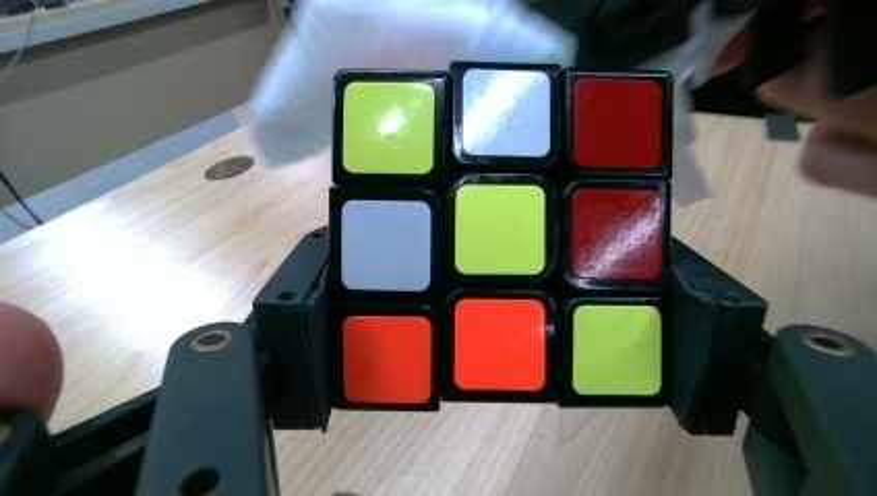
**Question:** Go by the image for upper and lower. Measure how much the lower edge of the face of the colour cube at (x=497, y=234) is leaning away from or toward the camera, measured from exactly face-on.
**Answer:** 1 deg away from the camera

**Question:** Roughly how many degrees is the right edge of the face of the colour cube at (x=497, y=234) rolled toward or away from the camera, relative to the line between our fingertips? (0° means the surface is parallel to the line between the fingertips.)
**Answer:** 1 deg toward the camera

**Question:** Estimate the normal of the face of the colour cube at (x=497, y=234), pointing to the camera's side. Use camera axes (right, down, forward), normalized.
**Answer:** x=-0.02, y=0.04, z=-1.00

